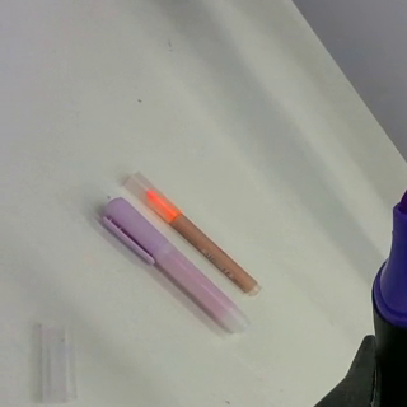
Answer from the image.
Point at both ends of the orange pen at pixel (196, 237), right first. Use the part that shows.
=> (257, 292) and (129, 177)
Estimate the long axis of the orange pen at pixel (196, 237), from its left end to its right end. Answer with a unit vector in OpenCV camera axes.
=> [0.71, 0.71, -0.01]
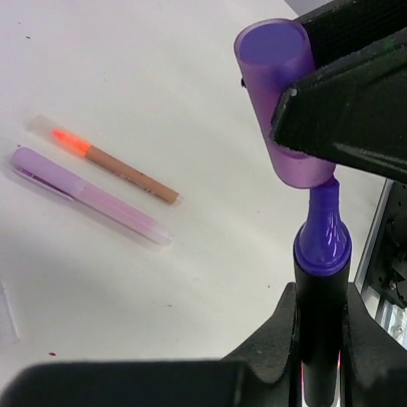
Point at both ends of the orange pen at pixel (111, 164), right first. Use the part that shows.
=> (177, 199) and (32, 121)
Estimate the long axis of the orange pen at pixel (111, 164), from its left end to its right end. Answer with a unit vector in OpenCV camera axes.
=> [0.86, 0.49, 0.13]
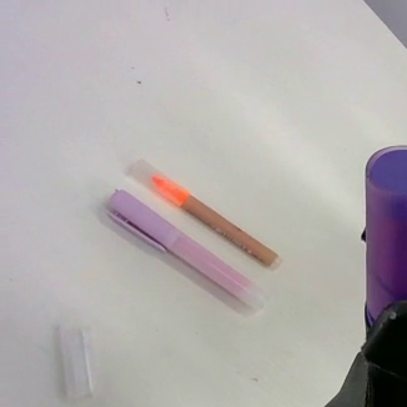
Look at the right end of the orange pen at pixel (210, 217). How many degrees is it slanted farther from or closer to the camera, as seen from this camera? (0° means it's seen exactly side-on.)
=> Closer to the camera by 5°.
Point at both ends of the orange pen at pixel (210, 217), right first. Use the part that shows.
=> (278, 264) and (133, 164)
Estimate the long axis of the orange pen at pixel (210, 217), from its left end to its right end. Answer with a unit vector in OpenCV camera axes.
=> [0.81, 0.58, -0.10]
